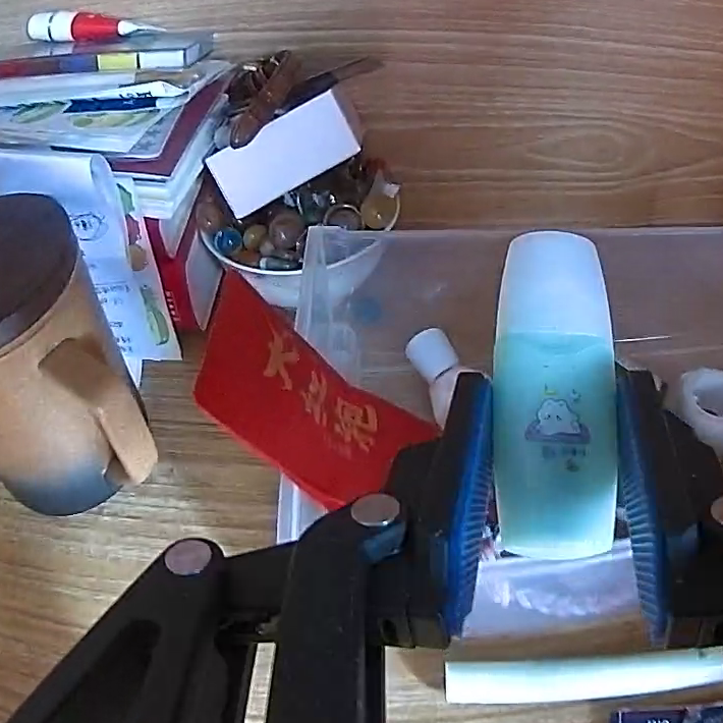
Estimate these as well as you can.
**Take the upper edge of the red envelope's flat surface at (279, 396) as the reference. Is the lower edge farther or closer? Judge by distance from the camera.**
Closer.

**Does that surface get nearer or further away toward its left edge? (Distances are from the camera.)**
Nearer.

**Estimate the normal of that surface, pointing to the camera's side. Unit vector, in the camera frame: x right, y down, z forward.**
[0.83, -0.35, -0.45]

